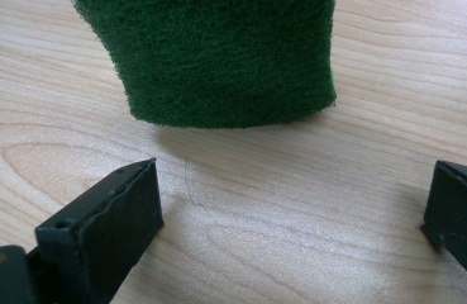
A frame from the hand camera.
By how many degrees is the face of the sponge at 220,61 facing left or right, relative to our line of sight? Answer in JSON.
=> {"direction": "left", "degrees": 3}
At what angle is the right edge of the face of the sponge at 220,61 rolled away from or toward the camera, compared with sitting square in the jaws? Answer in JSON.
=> {"direction": "away", "degrees": 3}
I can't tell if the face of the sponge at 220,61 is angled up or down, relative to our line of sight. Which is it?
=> down
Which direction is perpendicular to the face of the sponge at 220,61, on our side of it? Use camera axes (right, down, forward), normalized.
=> (0.00, 0.90, -0.43)
